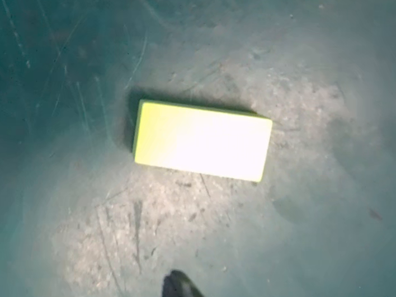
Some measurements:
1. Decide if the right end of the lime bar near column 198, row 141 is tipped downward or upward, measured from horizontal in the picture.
Down
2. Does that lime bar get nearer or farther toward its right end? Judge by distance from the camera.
Farther
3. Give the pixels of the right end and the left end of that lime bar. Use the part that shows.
column 270, row 152 and column 135, row 131
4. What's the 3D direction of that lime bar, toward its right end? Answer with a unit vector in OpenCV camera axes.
x=0.96, y=0.11, z=0.25
